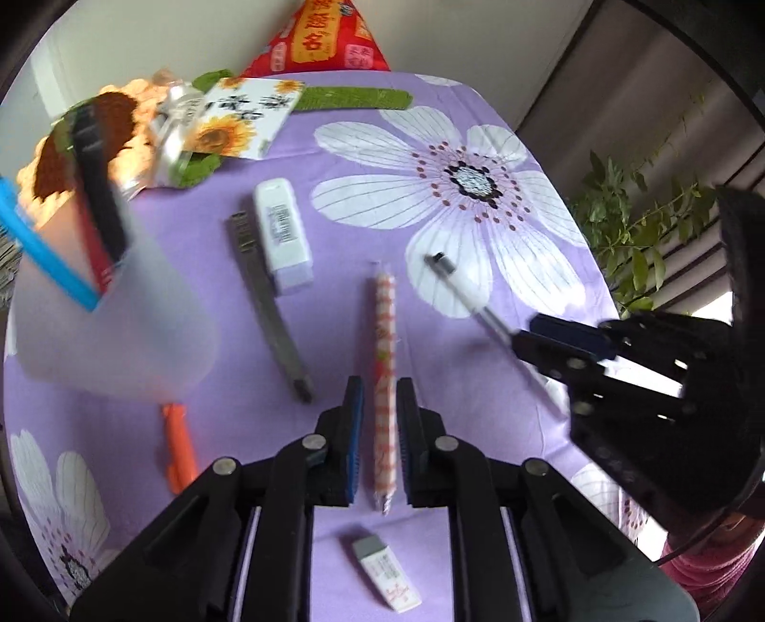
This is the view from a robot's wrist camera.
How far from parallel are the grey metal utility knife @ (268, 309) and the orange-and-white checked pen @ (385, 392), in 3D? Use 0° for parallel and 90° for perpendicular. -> 28°
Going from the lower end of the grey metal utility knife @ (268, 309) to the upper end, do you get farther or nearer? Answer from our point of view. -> farther
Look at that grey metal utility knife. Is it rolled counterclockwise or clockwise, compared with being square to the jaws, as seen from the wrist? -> CCW
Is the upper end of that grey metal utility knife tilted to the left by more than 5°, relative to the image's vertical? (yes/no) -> yes
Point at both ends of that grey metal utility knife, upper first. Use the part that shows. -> (237, 212) and (307, 403)
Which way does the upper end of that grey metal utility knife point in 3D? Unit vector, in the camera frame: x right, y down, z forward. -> (-0.44, -0.88, 0.20)
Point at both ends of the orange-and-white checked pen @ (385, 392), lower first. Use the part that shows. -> (385, 514) and (385, 269)
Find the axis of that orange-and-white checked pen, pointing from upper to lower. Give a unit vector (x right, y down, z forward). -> (-0.01, 0.93, -0.37)
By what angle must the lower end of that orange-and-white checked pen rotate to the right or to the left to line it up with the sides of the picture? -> 0°
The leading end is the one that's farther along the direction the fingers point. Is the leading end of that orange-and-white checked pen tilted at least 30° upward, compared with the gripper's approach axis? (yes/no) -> yes
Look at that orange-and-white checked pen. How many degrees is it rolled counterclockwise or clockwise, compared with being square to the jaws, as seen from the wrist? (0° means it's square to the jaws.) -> 0°
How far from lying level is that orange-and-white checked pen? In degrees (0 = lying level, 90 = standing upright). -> 0°
